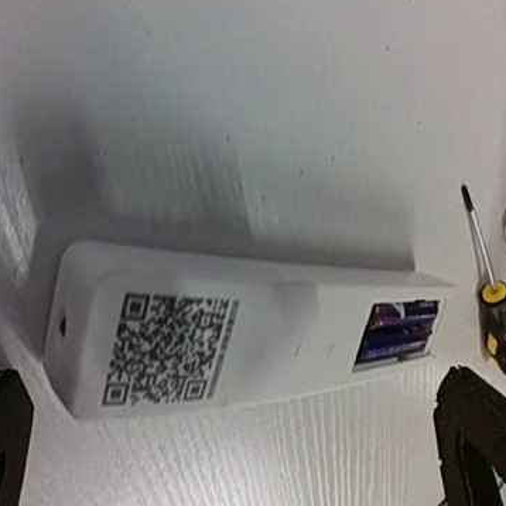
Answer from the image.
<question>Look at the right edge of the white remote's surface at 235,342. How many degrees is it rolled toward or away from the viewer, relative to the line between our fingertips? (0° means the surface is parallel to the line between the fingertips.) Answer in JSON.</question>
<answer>{"direction": "away", "degrees": 36}</answer>
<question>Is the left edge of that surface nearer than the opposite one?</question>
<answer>Yes.</answer>
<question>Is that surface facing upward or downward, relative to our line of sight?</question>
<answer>Down.</answer>
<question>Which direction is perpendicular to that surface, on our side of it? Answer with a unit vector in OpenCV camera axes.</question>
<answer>(0.62, 0.29, -0.73)</answer>
